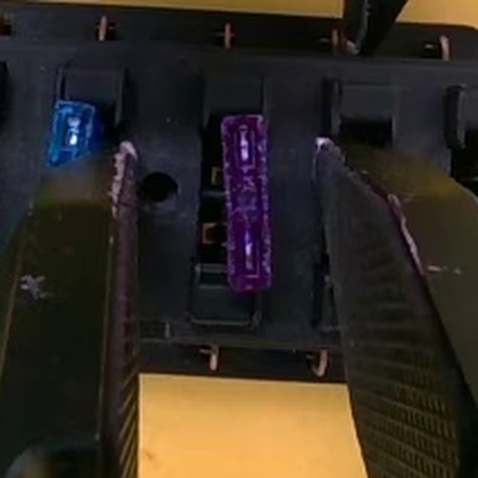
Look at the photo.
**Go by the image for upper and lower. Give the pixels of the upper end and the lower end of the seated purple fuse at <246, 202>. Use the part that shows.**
<243, 115> and <250, 292>

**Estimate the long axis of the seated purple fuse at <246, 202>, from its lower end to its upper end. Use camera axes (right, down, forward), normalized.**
x=-0.03, y=-1.00, z=0.09

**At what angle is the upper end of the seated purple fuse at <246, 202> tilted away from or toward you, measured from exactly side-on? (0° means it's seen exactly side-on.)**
Away by 7°.

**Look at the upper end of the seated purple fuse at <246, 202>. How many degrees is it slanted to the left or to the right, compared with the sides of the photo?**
Left by 2°.

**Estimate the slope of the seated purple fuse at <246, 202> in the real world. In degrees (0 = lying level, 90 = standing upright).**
8°.

